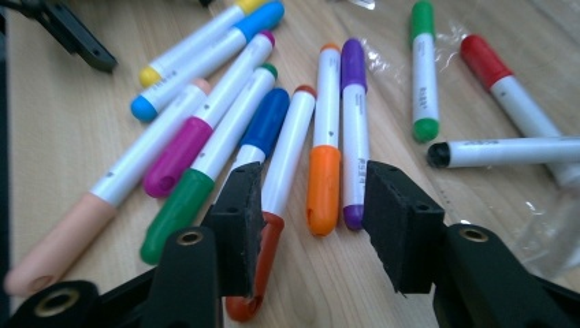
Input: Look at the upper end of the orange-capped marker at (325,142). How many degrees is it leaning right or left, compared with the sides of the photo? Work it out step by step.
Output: Ends: upper (330,44); lower (321,235)
Result: 3° right.
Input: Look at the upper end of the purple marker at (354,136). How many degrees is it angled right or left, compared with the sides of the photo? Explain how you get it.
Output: Ends: upper (353,38); lower (354,229)
Result: 0°.
